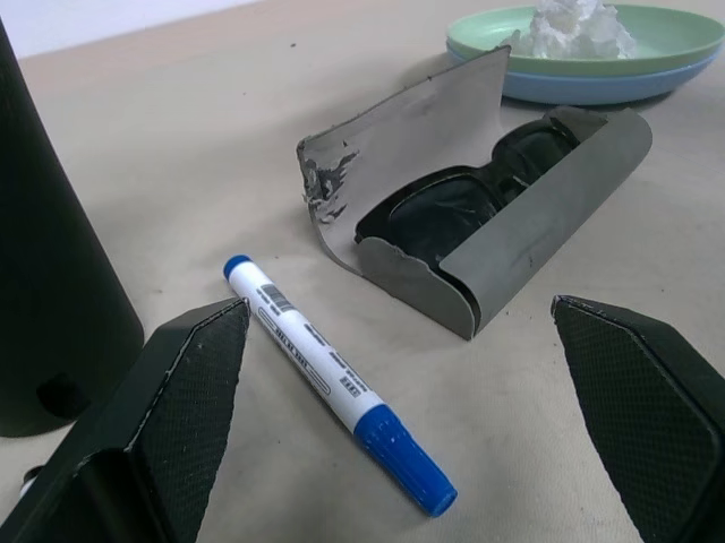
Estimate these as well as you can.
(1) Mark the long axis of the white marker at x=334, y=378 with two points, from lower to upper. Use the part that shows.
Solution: x=446, y=509 and x=232, y=257
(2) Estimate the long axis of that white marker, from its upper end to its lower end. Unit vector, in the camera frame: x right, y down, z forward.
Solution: (0.59, 0.51, -0.63)
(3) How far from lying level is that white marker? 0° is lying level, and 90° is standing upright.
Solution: 1°
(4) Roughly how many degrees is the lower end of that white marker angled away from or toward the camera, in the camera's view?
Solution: 36° toward the camera
